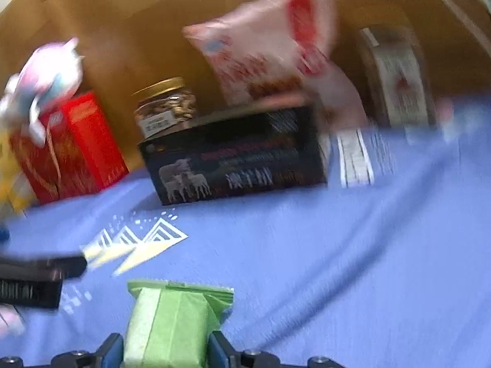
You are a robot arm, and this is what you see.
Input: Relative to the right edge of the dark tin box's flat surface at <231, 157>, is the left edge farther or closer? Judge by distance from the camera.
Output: farther
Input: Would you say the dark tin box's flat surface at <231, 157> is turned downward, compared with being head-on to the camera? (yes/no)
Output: yes
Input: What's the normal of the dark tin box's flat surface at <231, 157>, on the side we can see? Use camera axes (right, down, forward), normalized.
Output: [-0.35, 0.35, -0.87]
